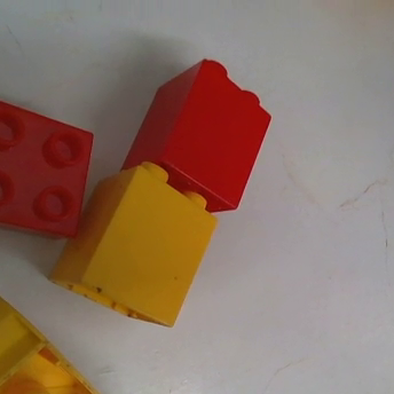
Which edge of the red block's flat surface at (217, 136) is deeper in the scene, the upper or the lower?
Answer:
the upper edge
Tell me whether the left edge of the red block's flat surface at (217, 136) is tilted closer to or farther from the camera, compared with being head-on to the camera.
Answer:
closer to the camera
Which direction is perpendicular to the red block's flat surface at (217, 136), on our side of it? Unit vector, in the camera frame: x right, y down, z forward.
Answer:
(0.52, -0.13, -0.85)
